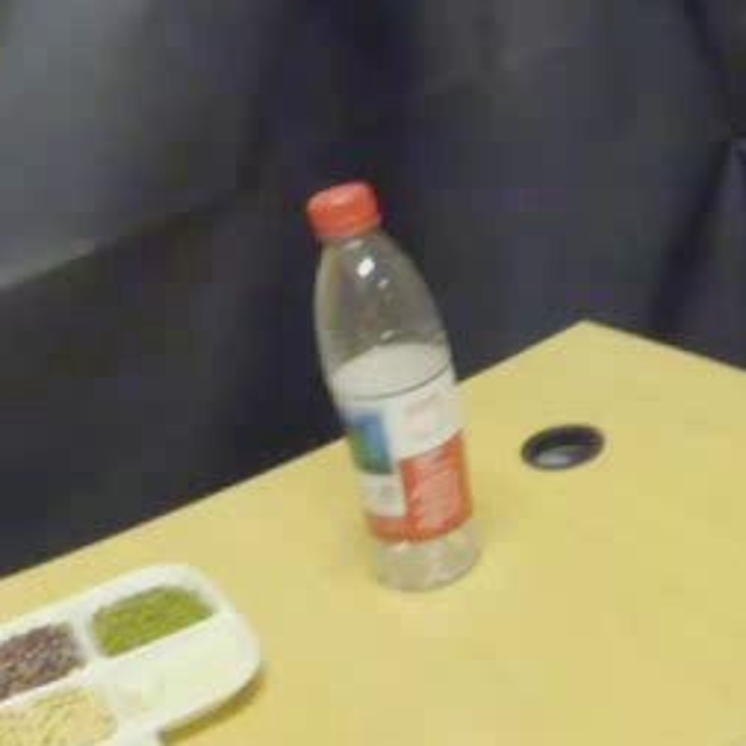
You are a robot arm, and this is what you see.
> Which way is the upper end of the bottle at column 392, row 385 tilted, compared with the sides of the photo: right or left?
left
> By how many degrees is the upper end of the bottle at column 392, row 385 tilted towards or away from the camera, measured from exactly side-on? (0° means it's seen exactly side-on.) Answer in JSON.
{"direction": "towards", "degrees": 16}
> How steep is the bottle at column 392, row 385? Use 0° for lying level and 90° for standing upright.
85°
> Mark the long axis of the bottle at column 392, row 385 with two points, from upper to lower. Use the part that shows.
column 328, row 187 and column 433, row 586
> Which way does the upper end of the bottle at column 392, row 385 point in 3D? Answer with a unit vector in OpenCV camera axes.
(-0.24, -0.94, -0.24)
